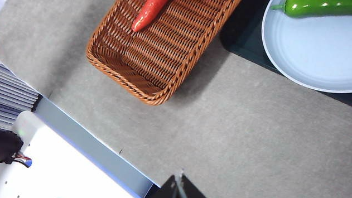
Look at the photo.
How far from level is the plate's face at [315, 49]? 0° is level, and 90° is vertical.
1 degree

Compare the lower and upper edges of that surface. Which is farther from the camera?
The upper edge

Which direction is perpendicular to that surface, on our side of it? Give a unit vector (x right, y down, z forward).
x=-0.36, y=-0.32, z=-0.87

